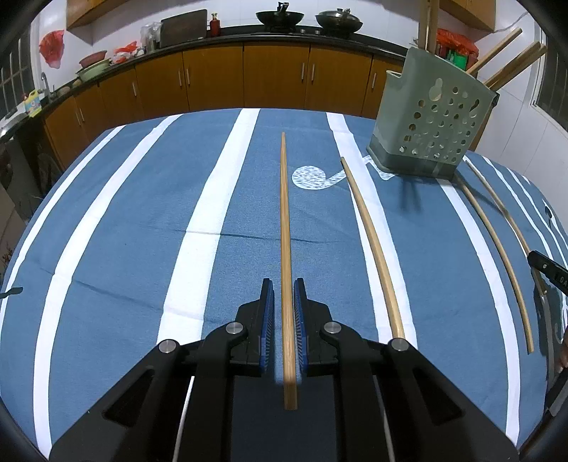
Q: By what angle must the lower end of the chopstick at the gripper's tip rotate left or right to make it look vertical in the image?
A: turn it left by 2 degrees
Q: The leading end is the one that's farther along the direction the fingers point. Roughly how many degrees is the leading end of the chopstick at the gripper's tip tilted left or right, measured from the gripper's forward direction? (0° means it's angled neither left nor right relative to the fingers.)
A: left by 1 degree
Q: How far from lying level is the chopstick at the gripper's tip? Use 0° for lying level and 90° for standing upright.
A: 1 degree
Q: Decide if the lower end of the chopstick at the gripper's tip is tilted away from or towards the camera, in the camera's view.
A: towards the camera
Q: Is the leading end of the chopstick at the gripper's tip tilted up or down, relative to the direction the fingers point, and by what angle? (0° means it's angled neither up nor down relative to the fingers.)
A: up by 35 degrees
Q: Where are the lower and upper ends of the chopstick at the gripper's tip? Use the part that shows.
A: (290, 410) and (282, 132)
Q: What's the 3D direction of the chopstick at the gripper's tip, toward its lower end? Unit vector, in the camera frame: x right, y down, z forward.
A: (0.02, 0.77, -0.64)
